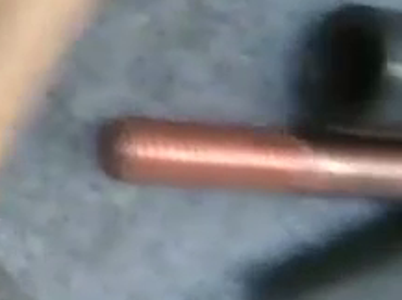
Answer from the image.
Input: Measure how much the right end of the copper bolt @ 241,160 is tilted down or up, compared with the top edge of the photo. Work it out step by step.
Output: Ends: right 401,179; left 100,142
Result: Down by 7°.
